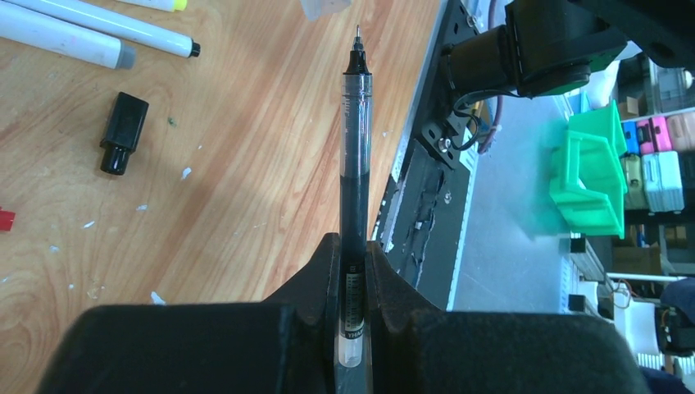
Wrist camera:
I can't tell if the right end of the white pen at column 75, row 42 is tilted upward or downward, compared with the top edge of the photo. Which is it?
Downward
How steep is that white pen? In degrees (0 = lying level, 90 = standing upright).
5°
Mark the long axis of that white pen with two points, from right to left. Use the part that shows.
column 134, row 58 and column 0, row 21
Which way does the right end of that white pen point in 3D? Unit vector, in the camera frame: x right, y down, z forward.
[0.78, 0.06, 0.63]
